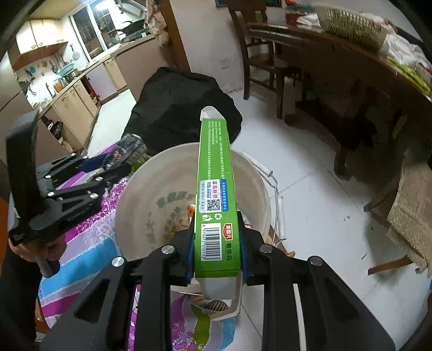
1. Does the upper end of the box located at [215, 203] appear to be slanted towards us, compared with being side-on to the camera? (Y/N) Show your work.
Ends: upper [214, 106]; lower [217, 299]
Axis, lower to upper (right, down, forward): (-0.01, -0.77, 0.64)
Result: N
